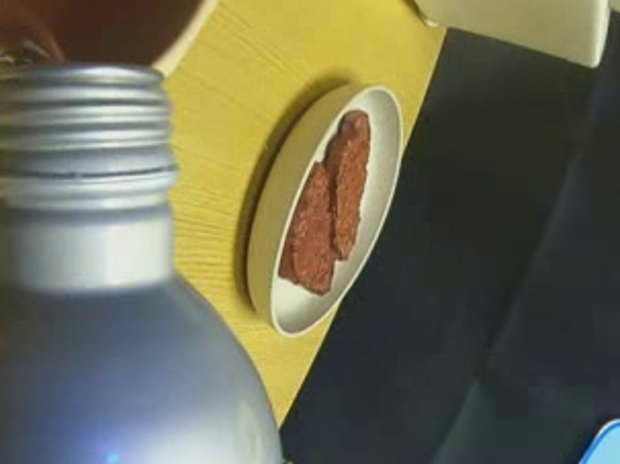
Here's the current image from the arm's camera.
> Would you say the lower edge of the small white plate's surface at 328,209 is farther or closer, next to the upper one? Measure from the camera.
farther
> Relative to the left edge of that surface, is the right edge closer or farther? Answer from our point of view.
farther
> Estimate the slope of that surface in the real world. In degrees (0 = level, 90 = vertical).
3 degrees
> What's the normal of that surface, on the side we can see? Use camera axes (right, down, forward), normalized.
x=0.86, y=0.32, z=-0.40
